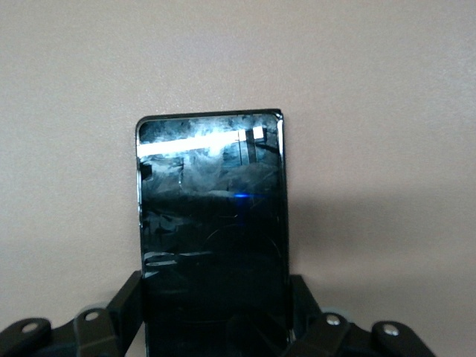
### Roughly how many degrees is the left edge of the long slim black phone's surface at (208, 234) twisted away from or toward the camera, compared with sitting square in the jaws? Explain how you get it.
Normal (right, down, forward): x=-0.02, y=0.01, z=-1.00
Line between the fingertips: x=1.00, y=-0.01, z=0.00
Result: 1 deg away from the camera

